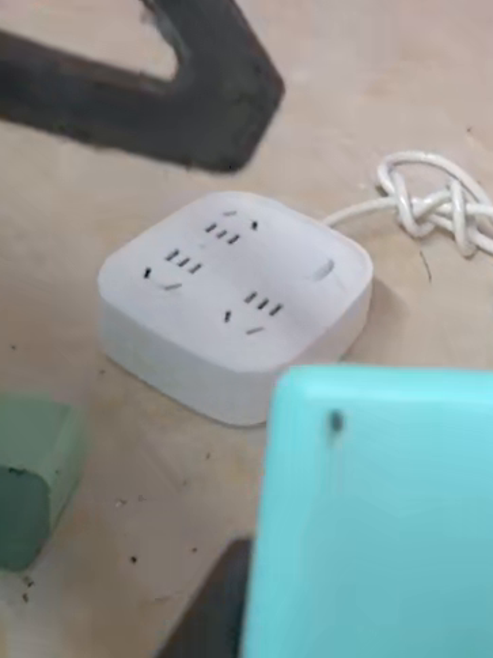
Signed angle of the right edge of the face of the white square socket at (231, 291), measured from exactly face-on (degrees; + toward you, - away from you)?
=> -4
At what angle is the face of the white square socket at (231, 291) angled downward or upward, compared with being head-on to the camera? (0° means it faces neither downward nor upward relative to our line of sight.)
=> 52 deg upward
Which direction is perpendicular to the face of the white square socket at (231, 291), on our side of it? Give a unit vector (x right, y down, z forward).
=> (0.05, -0.76, -0.65)
